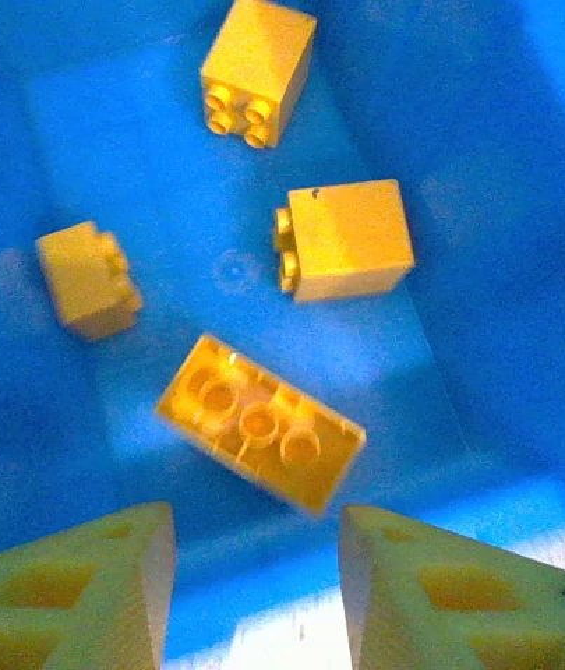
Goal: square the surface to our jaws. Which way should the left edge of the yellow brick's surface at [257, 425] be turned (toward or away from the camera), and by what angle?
0°.

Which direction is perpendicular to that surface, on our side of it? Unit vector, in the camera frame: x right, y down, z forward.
[0.04, -0.20, -0.98]

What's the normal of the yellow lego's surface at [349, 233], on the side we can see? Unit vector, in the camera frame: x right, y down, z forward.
[0.07, -0.18, -0.98]

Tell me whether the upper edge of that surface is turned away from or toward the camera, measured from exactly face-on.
Away.

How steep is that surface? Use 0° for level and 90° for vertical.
2°.

